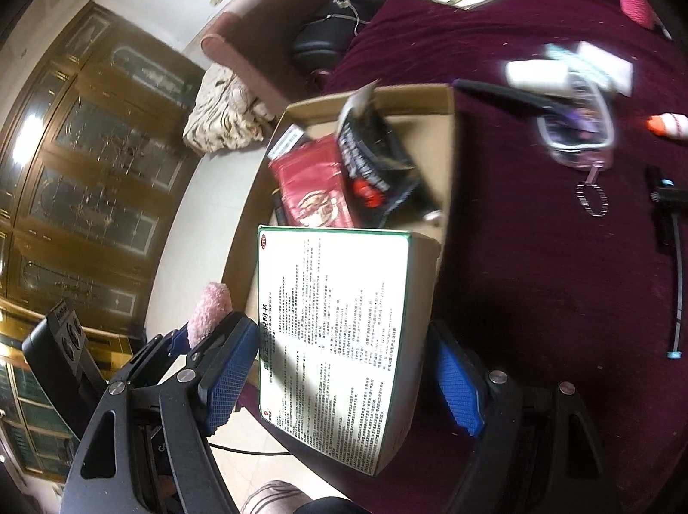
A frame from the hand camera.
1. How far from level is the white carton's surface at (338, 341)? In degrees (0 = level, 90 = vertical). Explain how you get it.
Normal (right, down, forward): (-0.51, 0.02, -0.86)
Up: (-0.50, -0.26, -0.83)
Result: 16 degrees
